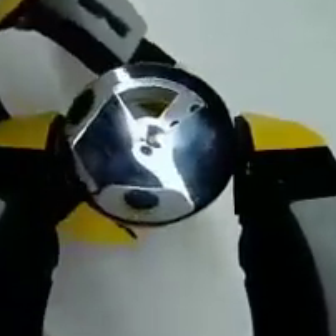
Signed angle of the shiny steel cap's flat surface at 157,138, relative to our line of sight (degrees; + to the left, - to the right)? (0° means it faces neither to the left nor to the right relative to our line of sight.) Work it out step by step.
Normal (right, down, forward): x=0.16, y=-0.14, z=-0.98
Result: -8

